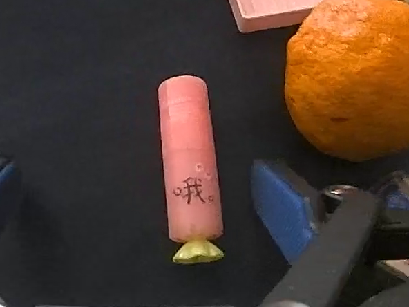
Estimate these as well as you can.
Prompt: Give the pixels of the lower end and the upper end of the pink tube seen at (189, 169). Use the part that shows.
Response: (196, 262) and (182, 75)

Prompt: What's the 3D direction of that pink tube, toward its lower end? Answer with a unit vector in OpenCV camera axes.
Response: [0.09, 0.94, -0.31]

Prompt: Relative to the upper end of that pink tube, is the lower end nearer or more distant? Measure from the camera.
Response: nearer

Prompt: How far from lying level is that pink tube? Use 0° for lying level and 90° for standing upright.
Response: 0°

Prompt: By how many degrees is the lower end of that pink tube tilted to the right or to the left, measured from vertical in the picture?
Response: 4° to the right

